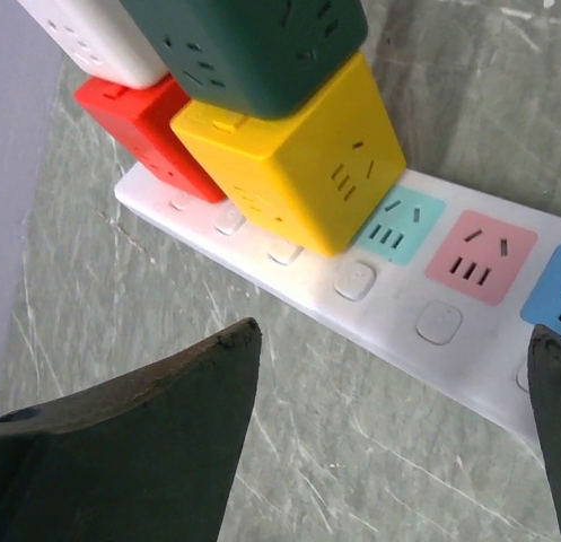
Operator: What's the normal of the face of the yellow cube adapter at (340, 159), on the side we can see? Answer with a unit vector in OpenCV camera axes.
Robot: [0.62, 0.37, -0.69]
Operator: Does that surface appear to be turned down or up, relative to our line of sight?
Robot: Down
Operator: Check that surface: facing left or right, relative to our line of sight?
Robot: Right
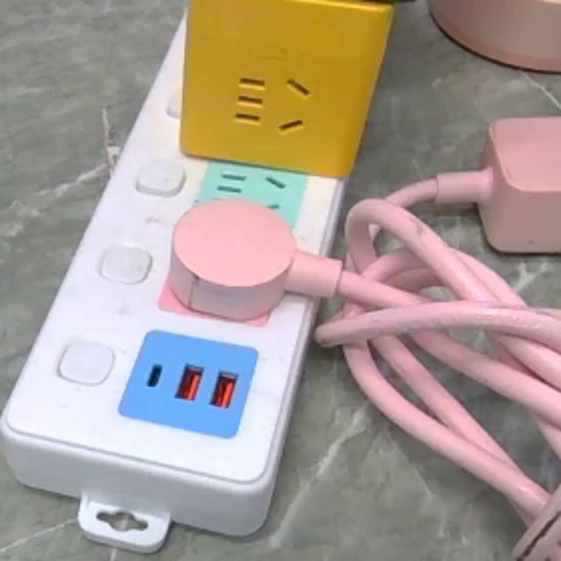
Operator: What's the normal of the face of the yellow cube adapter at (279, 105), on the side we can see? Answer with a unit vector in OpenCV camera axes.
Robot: [-0.17, 0.67, -0.72]
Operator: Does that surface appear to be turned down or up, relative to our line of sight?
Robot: Down
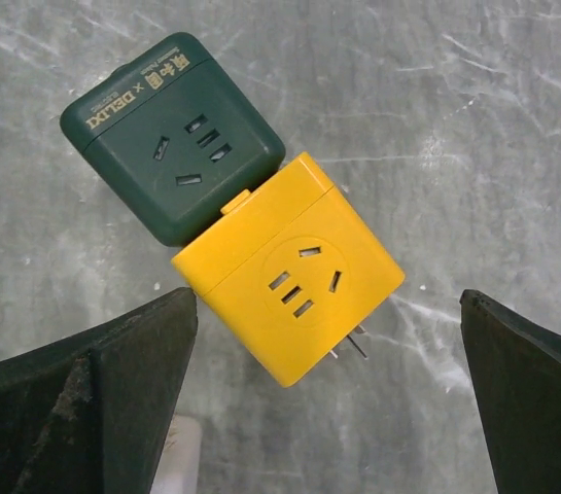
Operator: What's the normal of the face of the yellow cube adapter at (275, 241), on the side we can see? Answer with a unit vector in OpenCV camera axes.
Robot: [0.13, 0.00, -0.99]
